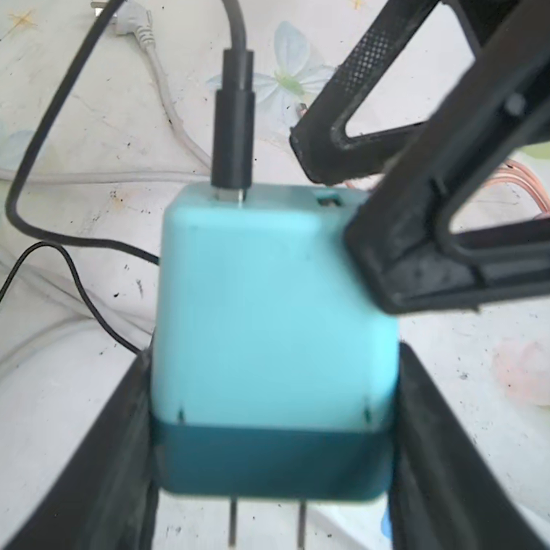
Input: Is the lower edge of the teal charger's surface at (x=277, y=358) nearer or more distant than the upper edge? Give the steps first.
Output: Normal (right, down, forward): (0.00, 0.28, -0.96)
Result: more distant
